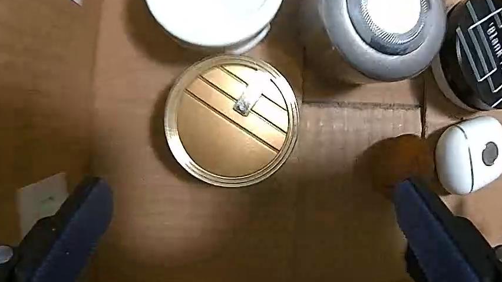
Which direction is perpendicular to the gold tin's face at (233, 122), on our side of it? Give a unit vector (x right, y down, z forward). [0.12, 0.13, -0.98]
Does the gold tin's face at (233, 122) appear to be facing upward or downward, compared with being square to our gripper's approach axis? Up.
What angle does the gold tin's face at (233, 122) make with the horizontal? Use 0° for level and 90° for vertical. 2 degrees.
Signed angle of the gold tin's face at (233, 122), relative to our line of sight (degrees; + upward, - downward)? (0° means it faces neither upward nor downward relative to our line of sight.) -5
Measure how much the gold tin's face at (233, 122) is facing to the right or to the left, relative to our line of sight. 4 degrees right.
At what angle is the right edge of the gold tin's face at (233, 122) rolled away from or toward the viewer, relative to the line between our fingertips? 6 degrees away.
